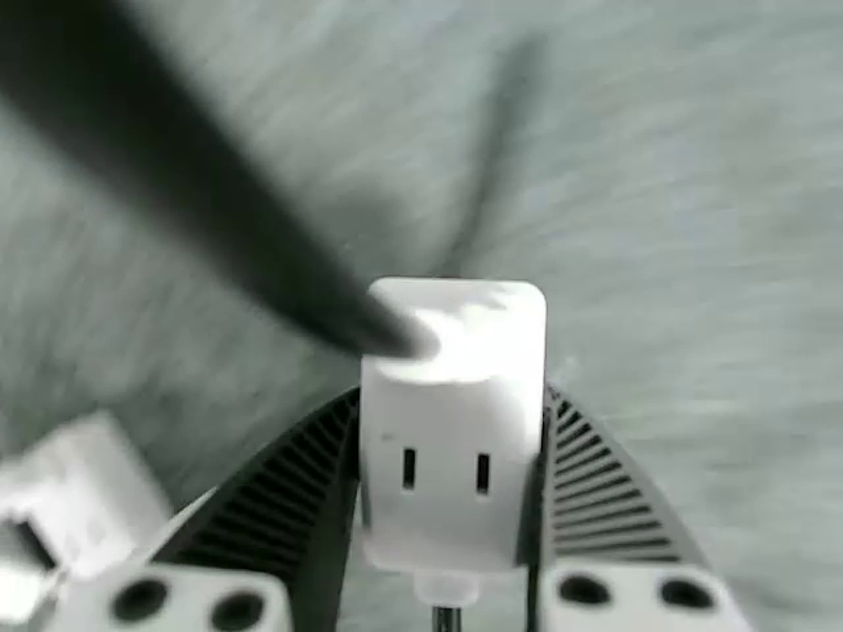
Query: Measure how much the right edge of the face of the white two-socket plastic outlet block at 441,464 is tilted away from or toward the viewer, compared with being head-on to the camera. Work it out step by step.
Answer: Normal (right, down, forward): (-0.13, 0.13, -0.98)
Result: 6 degrees toward
